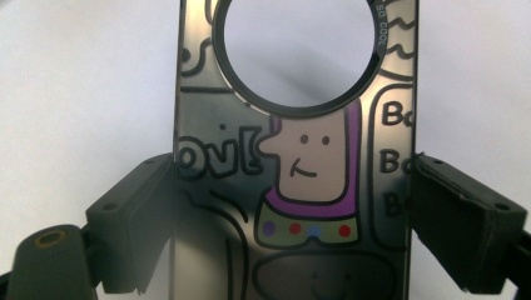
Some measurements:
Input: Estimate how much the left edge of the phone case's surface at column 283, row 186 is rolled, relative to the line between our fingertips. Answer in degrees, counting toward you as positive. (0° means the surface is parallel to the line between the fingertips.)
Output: -1
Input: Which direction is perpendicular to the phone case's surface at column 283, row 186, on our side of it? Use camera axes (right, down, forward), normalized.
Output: x=-0.01, y=0.00, z=-1.00
